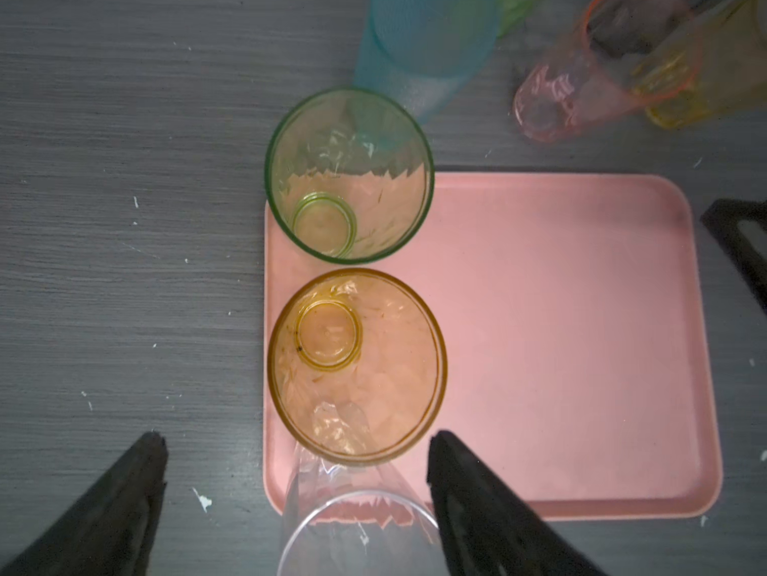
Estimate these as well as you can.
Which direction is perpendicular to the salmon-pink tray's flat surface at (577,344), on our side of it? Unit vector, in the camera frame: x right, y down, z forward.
x=0.28, y=-0.04, z=-0.96

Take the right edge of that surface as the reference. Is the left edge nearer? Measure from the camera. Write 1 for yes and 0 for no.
1

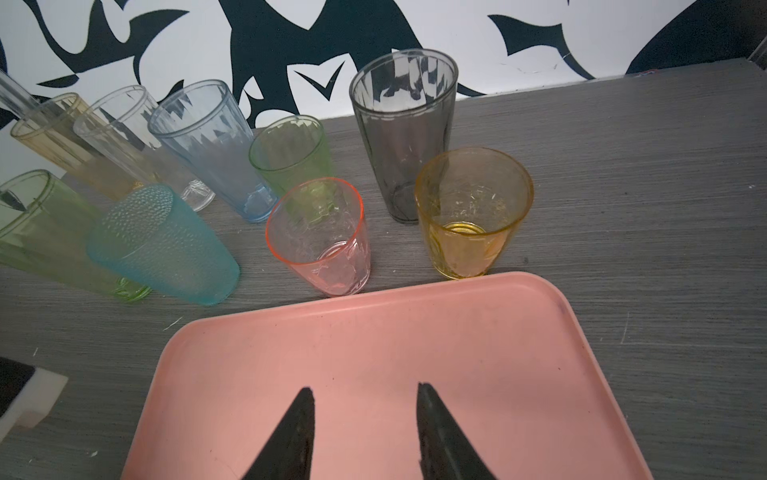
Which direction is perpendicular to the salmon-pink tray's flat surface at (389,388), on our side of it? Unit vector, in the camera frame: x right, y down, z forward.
x=-0.14, y=-0.55, z=-0.82

